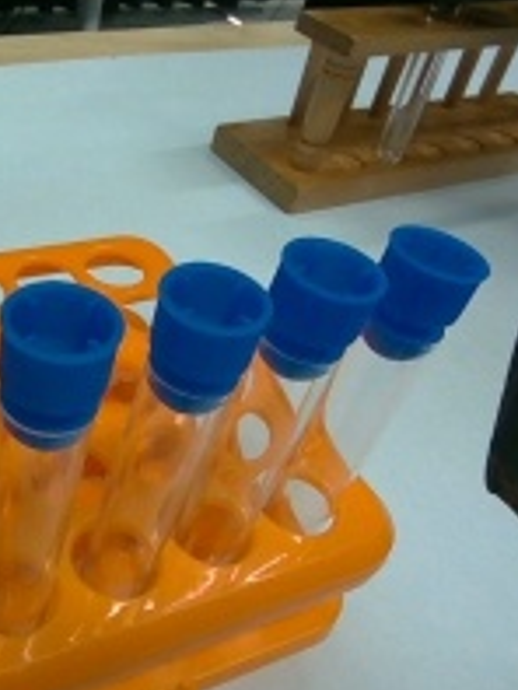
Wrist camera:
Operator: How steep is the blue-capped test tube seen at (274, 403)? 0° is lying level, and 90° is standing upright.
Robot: 89°.
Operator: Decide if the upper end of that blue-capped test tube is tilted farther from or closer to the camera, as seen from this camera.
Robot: Closer.
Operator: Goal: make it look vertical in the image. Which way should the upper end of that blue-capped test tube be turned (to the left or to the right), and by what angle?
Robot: Turn it 24° left.
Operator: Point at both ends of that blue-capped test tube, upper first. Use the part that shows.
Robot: (344, 244) and (204, 562)
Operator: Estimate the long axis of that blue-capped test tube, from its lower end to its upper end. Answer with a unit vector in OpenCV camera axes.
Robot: [0.28, -0.73, -0.62]
